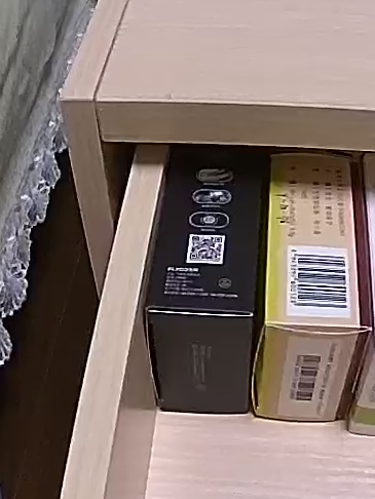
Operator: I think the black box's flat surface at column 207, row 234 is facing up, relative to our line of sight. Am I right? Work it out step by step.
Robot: Normal (right, down, forward): [-0.01, -0.67, -0.74]
Result: Yep
